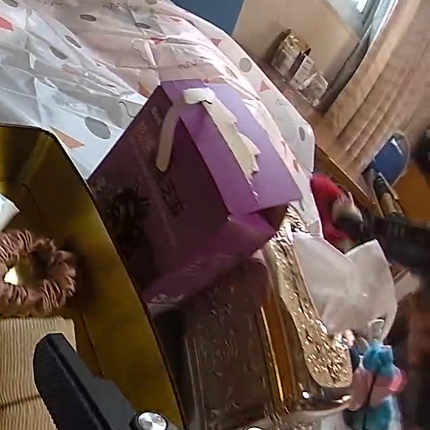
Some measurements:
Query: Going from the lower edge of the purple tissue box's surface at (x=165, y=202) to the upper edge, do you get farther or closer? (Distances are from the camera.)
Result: farther
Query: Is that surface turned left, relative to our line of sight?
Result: yes
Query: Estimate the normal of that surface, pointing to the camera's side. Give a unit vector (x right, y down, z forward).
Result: x=-0.58, y=-0.16, z=-0.80
